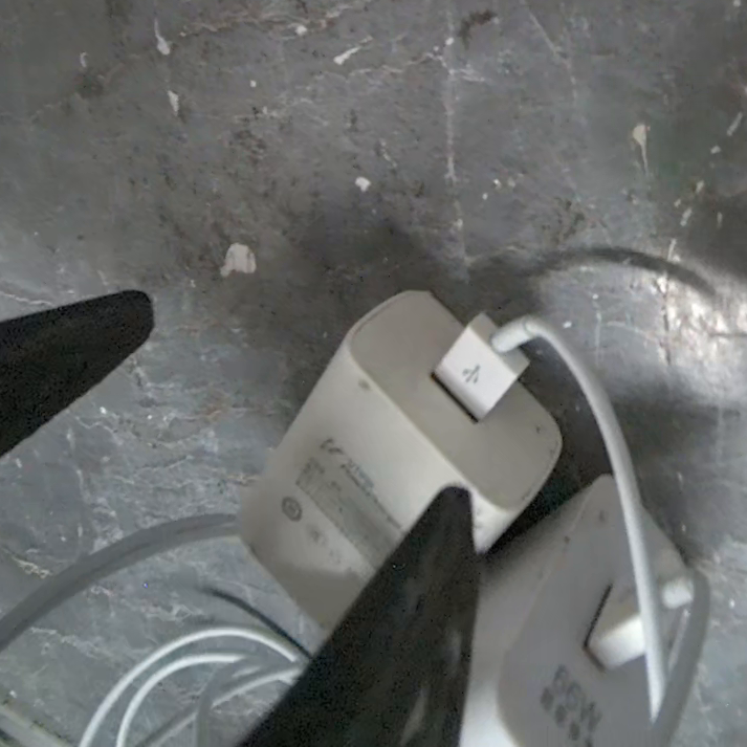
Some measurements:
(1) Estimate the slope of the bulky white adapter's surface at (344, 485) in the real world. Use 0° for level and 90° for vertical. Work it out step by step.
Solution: Normal (right, down, forward): (-0.62, 0.45, -0.65)
Up: (-0.62, 0.46, -0.64)
Result: 1°.
